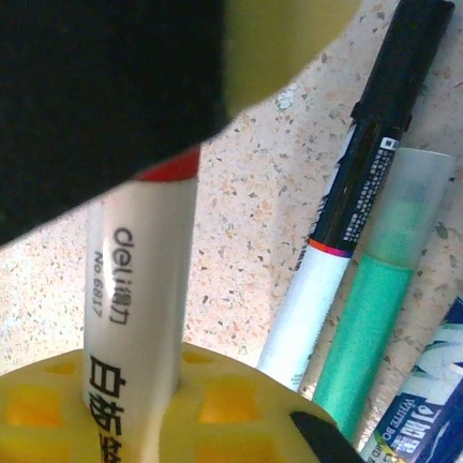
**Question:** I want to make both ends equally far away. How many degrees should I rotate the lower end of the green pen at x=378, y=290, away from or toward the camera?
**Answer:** Turn it 14 degrees toward the camera

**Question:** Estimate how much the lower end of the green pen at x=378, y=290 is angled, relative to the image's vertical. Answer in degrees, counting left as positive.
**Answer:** 20

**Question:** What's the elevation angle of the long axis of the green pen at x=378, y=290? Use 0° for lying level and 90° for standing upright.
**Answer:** 0 degrees

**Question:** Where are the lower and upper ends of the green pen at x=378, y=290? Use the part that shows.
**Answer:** x=328, y=428 and x=427, y=151

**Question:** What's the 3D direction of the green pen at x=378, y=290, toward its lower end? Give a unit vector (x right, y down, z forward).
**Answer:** (-0.25, 0.95, 0.20)

